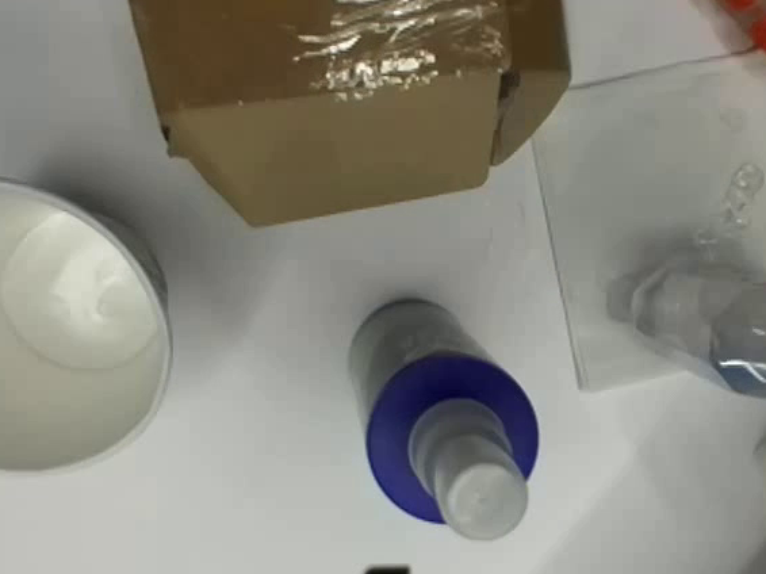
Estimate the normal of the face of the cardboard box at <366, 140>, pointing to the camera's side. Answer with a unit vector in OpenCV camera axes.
[0.06, 0.52, -0.85]
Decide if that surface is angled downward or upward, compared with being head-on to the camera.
down
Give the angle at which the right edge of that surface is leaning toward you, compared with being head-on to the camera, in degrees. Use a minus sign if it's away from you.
-3
